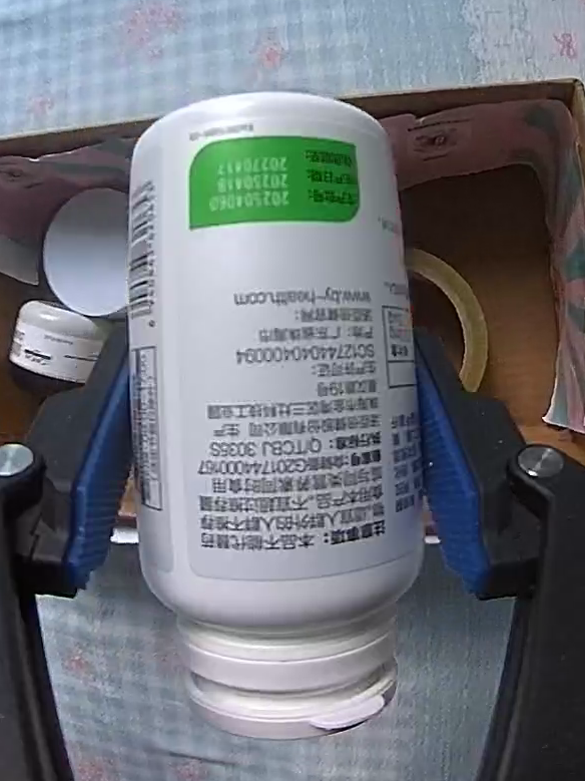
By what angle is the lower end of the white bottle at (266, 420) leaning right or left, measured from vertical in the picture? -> Right by 3°.
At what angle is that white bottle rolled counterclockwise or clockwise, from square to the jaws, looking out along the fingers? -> Counterclockwise by 4°.
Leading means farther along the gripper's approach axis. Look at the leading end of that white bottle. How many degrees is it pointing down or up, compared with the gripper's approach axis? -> Up by 59°.
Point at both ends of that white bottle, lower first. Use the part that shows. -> (285, 739) and (250, 93)
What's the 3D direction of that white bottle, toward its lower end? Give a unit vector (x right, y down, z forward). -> (0.06, 1.00, 0.04)
